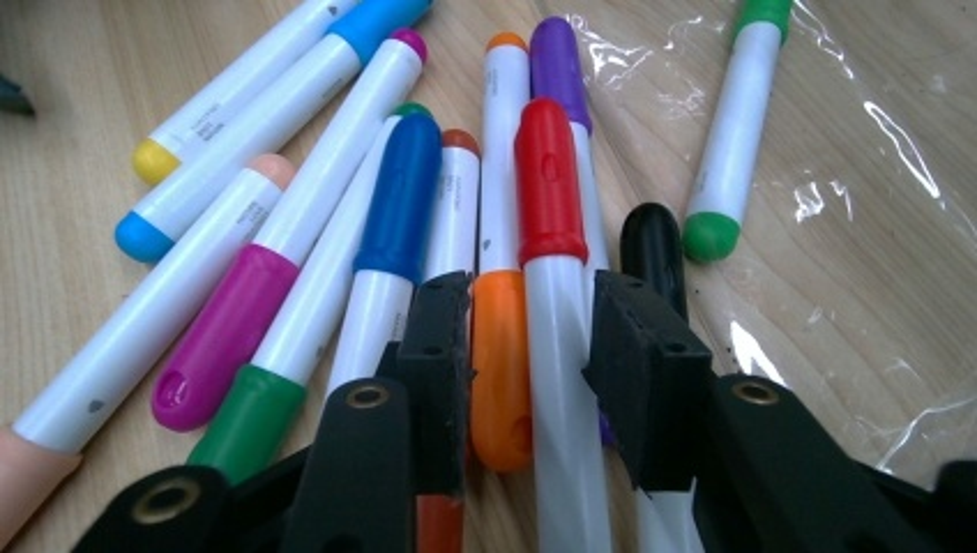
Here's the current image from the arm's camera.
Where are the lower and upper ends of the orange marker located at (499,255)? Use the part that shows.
(498,470) and (500,33)

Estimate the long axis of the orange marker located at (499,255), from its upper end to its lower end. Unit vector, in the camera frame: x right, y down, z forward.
x=-0.01, y=0.90, z=-0.43

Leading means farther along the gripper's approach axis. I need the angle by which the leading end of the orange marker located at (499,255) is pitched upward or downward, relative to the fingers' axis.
up by 47 degrees

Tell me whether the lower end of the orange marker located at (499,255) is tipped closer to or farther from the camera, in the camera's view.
closer

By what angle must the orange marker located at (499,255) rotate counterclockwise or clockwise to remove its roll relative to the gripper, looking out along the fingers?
turn it CCW by 1 degree

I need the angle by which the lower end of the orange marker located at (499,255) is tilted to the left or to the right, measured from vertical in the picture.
0 degrees

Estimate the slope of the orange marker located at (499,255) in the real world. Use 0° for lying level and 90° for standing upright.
3 degrees

